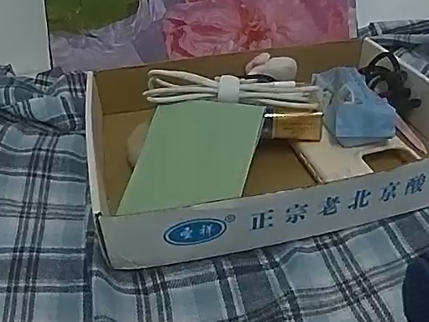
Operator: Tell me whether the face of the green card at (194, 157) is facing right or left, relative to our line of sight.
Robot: Left
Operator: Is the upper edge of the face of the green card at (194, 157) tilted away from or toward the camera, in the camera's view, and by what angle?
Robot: Away from the camera by 27°
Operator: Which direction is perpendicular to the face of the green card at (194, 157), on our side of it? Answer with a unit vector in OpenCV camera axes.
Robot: (-0.19, -0.44, -0.88)
